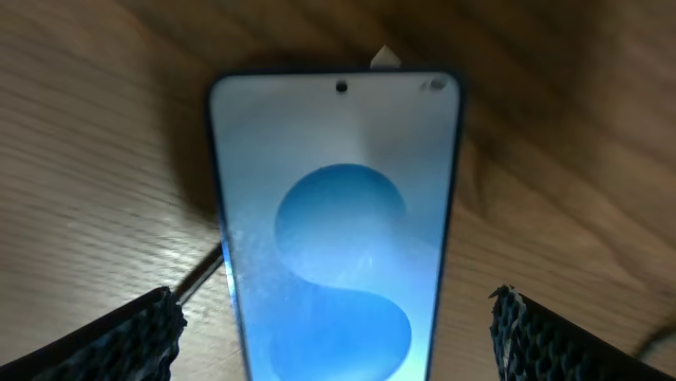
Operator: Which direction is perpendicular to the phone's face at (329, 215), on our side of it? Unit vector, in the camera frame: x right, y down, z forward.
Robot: (0.09, 0.36, -0.93)
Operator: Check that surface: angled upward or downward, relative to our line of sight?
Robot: Down
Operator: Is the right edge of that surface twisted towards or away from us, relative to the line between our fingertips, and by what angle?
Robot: Away by 6°
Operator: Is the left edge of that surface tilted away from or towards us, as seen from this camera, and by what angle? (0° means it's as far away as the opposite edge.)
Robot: Towards by 4°
